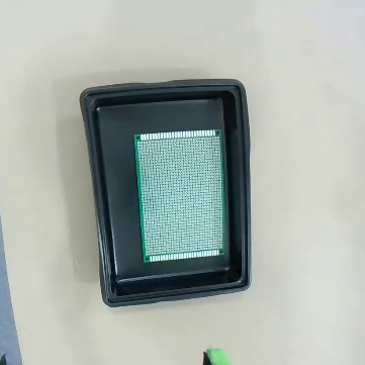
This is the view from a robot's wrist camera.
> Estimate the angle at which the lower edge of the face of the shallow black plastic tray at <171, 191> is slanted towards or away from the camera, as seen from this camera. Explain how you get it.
Normal (right, down, forward): [0.21, 0.12, -0.97]
Result: 8 degrees away from the camera
